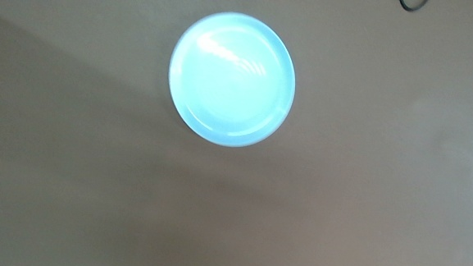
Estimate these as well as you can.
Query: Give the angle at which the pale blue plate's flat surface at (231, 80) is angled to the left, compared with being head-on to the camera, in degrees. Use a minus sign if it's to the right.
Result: -5
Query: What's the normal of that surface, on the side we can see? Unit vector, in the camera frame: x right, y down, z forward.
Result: [0.10, 0.19, -0.98]
